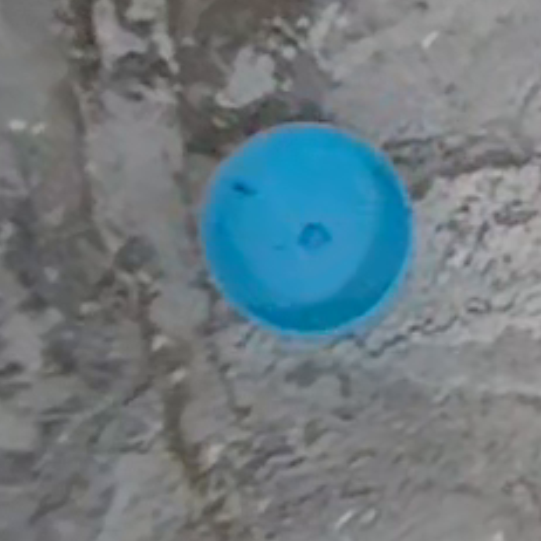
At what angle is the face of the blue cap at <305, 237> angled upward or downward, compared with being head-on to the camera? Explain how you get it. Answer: Normal (right, down, forward): [-0.11, -0.11, -0.99]
Result: Upward by 7 deg
